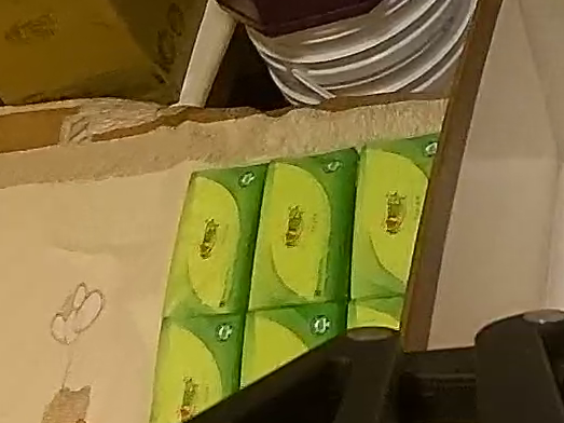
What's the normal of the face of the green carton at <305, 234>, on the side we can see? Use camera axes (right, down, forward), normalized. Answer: (-0.45, -0.54, -0.71)
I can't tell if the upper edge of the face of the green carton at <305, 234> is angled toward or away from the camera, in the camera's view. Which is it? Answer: Away
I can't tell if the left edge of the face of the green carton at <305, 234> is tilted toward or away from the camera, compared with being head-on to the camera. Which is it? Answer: Away
